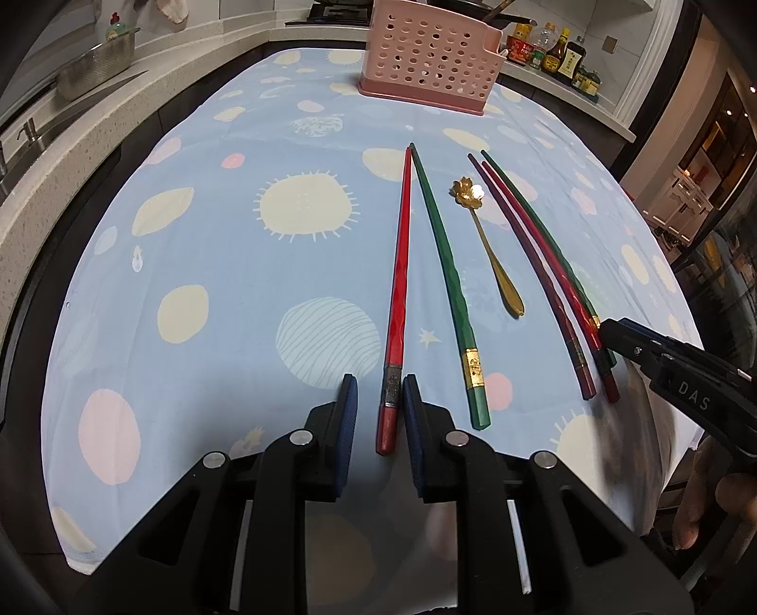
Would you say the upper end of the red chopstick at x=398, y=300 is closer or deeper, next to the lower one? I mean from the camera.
Deeper.
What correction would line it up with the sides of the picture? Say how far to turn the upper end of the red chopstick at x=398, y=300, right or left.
Turn it 4° left.
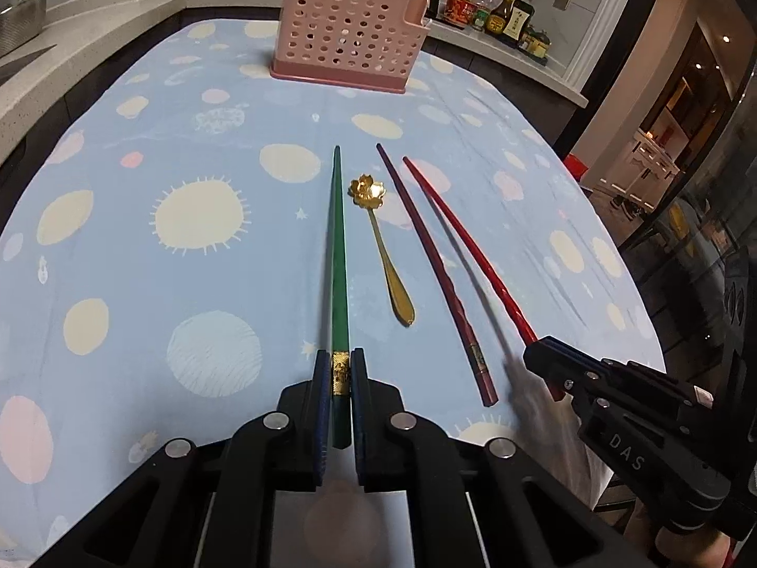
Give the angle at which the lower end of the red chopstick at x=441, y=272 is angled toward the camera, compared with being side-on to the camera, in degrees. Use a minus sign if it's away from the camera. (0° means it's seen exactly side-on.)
32
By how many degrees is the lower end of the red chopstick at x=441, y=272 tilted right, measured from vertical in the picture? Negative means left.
24
